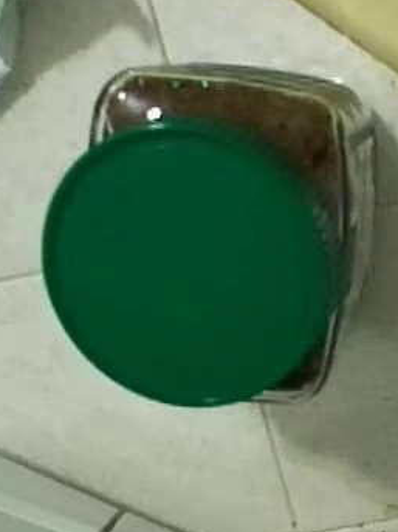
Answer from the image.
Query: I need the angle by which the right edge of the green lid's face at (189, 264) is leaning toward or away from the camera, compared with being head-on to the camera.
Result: Toward by 12 degrees
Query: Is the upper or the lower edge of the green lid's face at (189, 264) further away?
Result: Lower
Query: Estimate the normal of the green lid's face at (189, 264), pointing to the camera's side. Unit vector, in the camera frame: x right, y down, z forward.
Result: (-0.19, 0.19, -0.96)
